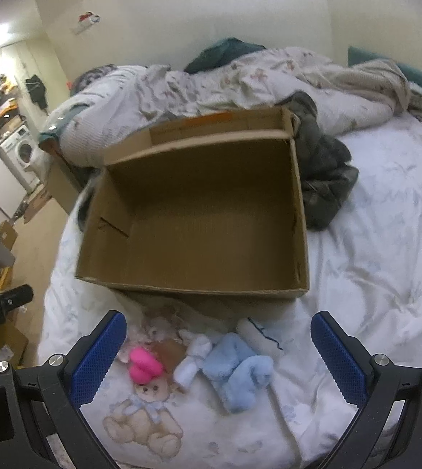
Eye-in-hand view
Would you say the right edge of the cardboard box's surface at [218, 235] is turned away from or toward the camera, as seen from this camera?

Toward.

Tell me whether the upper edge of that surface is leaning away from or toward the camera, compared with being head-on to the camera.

Away.

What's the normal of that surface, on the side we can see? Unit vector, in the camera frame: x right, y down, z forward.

[-0.27, -0.39, -0.88]

